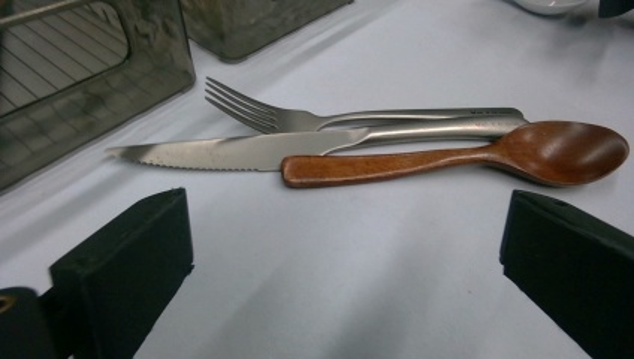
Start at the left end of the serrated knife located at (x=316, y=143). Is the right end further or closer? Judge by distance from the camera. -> further
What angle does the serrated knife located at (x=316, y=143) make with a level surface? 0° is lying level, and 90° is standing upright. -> 1°
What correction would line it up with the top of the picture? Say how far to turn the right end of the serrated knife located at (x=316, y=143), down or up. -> turn it 6° down
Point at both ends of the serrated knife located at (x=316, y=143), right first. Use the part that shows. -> (x=527, y=120) and (x=109, y=166)
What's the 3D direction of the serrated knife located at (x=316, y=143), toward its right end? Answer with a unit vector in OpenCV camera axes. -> x=0.97, y=-0.13, z=0.20
